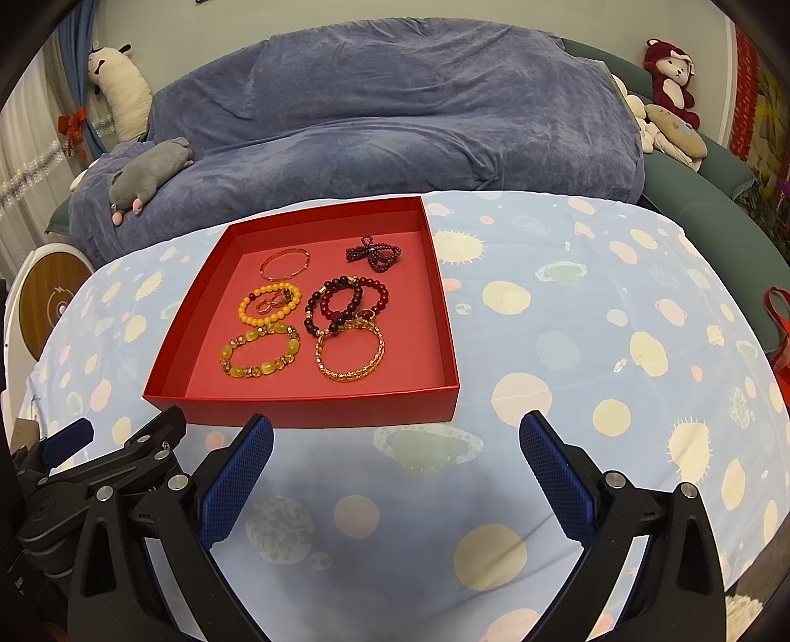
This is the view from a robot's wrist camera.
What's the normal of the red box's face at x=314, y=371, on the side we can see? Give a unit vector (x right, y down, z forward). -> [-0.08, -0.65, -0.76]
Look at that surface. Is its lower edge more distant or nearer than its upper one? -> Nearer
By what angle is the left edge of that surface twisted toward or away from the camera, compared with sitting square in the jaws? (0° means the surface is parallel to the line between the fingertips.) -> Away from the camera by 4°
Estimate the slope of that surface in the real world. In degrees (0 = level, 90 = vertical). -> 0°
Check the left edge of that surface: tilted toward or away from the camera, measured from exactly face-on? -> Away from the camera
